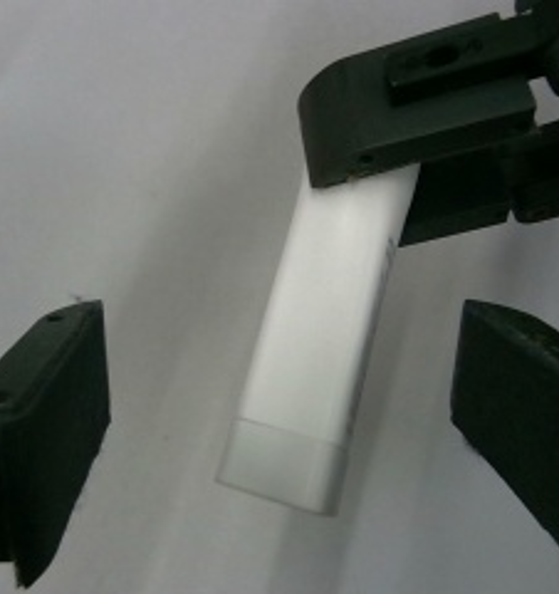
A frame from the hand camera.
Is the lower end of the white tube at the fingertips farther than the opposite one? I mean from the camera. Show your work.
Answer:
Ends: lower (271,499); upper (366,154)
Axis, upper to lower (right, down, forward): (-0.28, 0.92, -0.28)
Result: no
